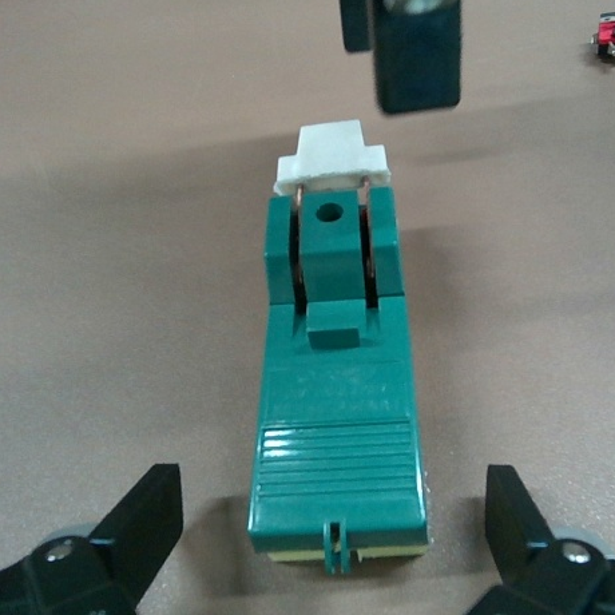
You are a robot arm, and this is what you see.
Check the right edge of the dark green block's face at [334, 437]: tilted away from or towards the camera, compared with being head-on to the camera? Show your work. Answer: Normal (right, down, forward): [-0.18, -0.59, -0.79]
Result: towards
